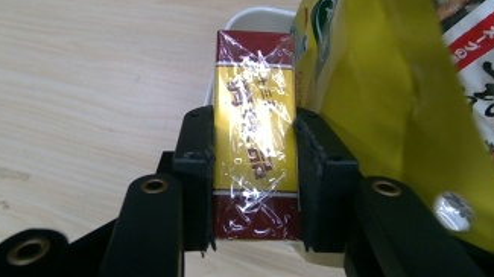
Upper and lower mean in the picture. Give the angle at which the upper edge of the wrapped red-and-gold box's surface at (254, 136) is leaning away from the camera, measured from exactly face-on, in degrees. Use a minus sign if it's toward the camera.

10

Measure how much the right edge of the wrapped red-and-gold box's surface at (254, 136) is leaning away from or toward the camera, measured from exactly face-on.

away from the camera by 5°

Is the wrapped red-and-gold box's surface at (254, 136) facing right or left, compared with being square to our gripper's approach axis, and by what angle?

left by 2°

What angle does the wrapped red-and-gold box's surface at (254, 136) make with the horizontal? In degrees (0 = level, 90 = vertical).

4°

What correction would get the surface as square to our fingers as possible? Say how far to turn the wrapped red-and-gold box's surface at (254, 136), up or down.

turn it down by 33°

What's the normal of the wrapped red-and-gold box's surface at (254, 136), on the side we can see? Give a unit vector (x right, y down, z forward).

x=0.07, y=-0.17, z=-0.98

